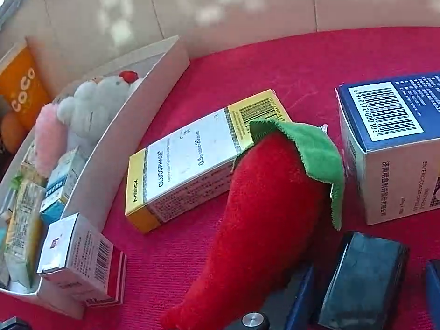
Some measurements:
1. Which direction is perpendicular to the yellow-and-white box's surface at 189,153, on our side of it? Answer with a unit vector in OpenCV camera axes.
(-0.39, -0.67, -0.64)
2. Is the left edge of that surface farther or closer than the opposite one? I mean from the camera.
Farther
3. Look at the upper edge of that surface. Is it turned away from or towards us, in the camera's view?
Away from us
